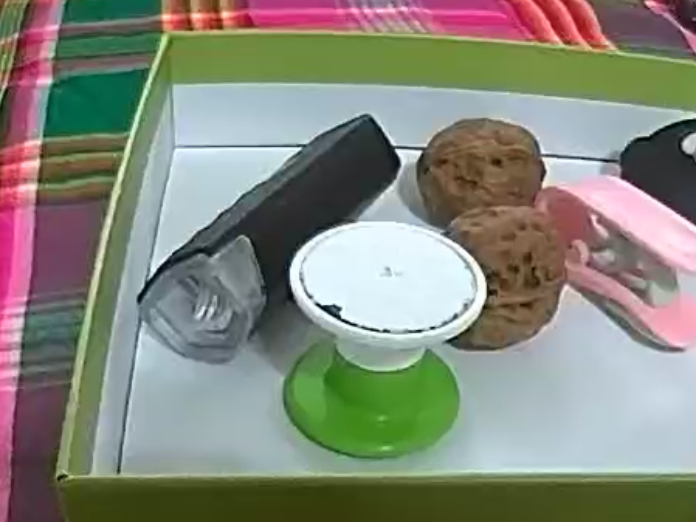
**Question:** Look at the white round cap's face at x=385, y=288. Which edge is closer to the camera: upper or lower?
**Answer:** lower

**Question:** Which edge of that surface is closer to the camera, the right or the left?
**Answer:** left

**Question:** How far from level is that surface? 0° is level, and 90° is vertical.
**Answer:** 1 degree

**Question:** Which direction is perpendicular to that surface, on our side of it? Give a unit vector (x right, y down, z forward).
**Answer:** [0.07, -0.79, -0.61]

